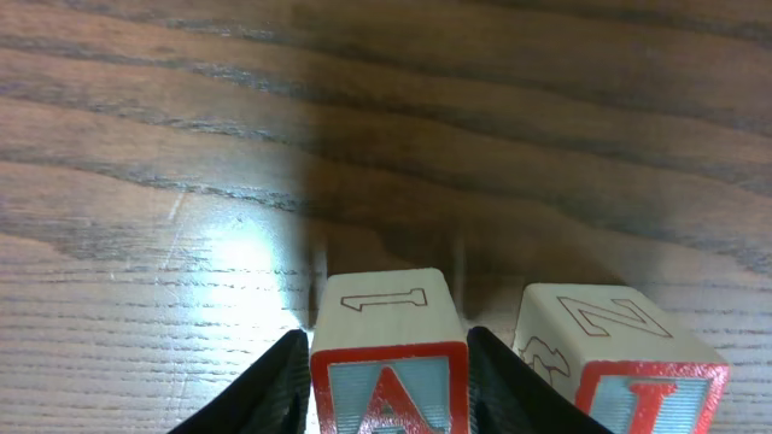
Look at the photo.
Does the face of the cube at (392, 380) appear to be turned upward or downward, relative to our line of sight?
Down
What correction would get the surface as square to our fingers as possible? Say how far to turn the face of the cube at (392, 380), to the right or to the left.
Turn it 2° left
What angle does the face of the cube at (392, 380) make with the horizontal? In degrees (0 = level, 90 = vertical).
3°
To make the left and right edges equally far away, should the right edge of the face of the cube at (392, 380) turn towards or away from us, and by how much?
Turn it 4° towards us
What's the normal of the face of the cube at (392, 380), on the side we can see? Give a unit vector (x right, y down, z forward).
x=0.04, y=0.26, z=-0.96
